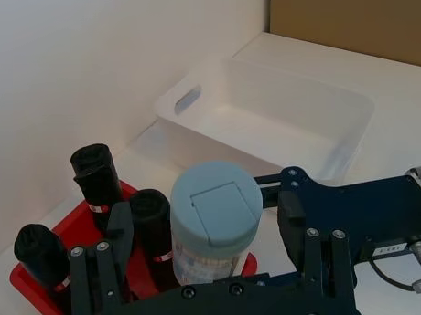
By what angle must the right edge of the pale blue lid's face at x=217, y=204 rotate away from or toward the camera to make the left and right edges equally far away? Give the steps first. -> Normal (right, down, forward): [0.00, -0.62, -0.78]
Result: turn it toward the camera by 1 degree
